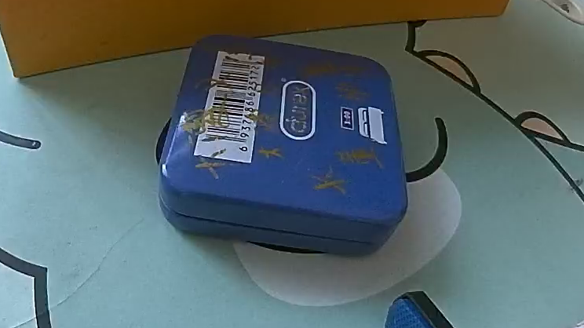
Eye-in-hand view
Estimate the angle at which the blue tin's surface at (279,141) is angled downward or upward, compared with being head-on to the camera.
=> 39° upward.
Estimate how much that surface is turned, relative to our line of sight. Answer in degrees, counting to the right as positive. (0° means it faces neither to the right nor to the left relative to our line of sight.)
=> 14
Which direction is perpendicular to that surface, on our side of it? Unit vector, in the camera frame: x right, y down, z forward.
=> (0.21, -0.58, -0.78)
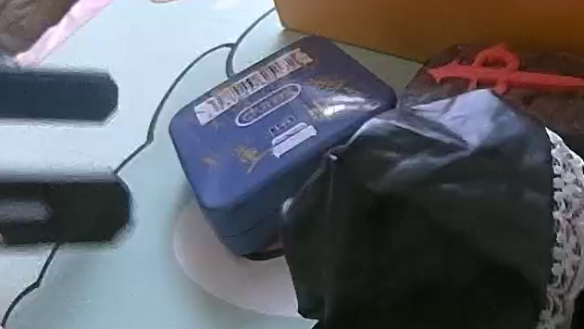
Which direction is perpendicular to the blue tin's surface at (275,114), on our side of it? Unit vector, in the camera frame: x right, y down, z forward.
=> (-0.38, -0.69, -0.62)
